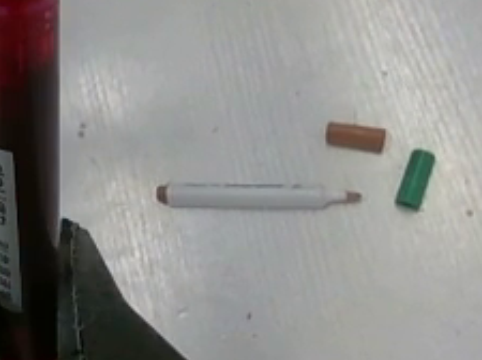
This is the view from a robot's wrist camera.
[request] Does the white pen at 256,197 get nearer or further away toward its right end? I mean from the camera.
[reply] Nearer
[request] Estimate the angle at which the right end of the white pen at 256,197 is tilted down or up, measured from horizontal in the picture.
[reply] 1° down
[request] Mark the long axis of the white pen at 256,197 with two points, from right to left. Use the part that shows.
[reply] 360,198 and 157,195
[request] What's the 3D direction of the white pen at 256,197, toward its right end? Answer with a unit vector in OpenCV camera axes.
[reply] (0.99, 0.00, -0.17)
